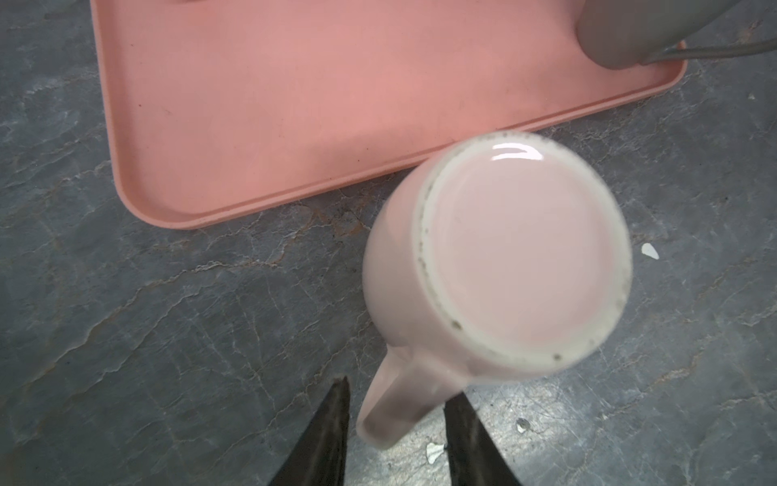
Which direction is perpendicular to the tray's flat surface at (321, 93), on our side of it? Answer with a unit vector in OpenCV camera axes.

(0.07, -0.20, -0.98)

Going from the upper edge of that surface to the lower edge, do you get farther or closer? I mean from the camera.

closer

